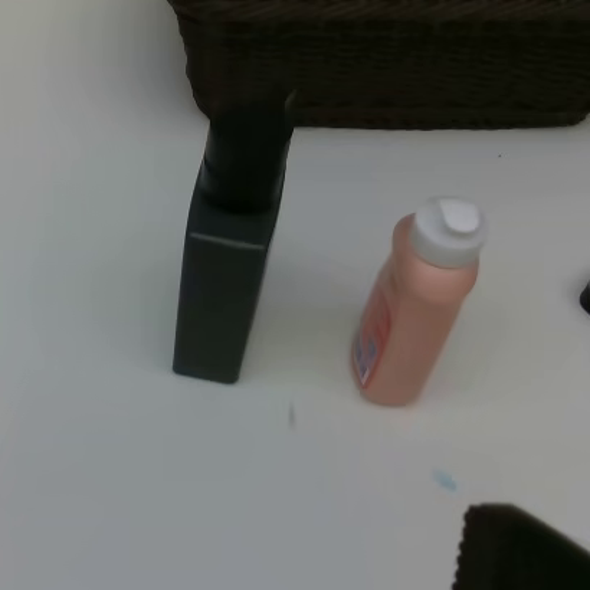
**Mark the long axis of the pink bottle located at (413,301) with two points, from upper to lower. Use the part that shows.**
(456,197) and (373,402)

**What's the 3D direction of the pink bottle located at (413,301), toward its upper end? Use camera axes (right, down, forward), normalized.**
x=0.18, y=-0.72, z=-0.67

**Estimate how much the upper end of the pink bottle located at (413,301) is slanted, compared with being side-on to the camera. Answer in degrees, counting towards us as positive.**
41

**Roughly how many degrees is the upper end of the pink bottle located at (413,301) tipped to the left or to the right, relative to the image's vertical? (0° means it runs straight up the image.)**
right by 22 degrees

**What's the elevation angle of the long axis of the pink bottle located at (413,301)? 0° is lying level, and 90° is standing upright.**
80 degrees

